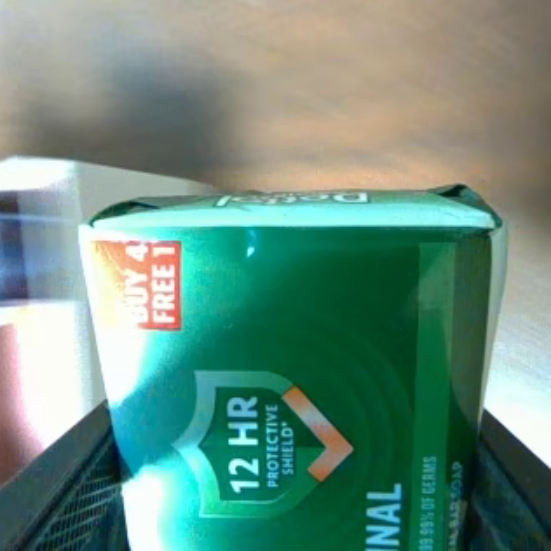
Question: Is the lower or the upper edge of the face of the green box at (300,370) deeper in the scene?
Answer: Lower.

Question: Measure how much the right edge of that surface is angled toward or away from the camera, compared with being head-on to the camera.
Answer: 4 deg toward.

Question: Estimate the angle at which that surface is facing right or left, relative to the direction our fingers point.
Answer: 4 deg left.

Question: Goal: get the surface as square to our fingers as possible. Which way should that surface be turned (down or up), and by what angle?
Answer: Turn it 15 deg down.

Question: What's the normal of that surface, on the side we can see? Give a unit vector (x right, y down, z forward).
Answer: (-0.11, 0.24, -0.96)

